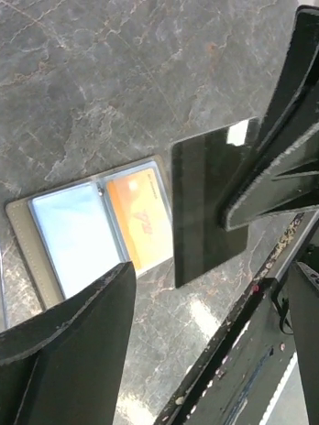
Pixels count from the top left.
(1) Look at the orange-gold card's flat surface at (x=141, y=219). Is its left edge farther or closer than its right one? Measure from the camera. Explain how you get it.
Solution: Normal (right, down, forward): [0.65, -0.04, -0.76]
Result: closer
